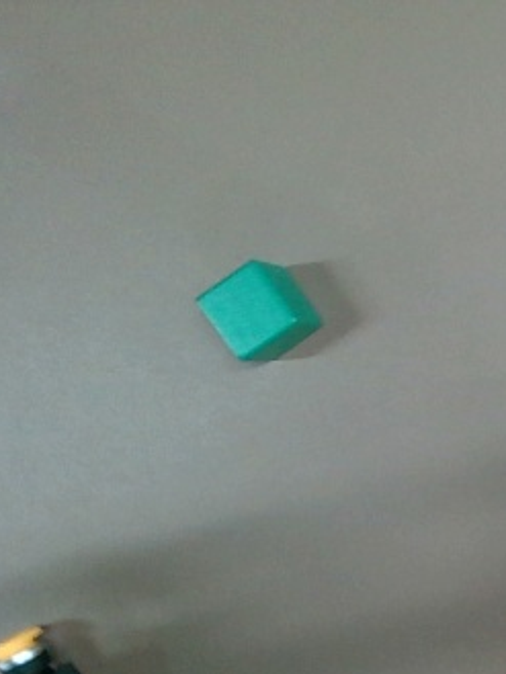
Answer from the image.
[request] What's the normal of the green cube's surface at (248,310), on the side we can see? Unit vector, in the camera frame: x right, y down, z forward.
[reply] x=-0.43, y=0.05, z=-0.90
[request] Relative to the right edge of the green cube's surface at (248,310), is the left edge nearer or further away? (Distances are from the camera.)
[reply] Further away.
